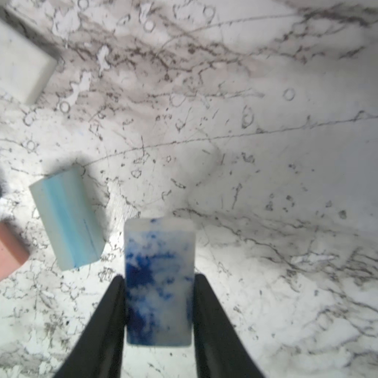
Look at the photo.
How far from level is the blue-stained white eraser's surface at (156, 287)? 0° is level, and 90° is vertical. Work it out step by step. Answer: Normal (right, down, forward): [0.14, 0.23, -0.96]
Up: [0.08, 0.29, -0.95]
Result: 5 degrees
